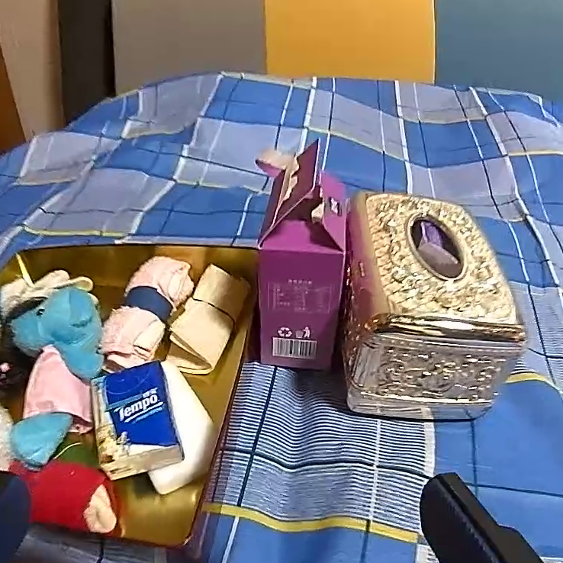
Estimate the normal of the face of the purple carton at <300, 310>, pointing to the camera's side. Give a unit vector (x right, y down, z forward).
[-0.07, 0.60, -0.80]
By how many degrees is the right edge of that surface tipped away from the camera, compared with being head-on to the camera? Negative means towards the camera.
-3
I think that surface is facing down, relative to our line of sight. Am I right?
Yes.
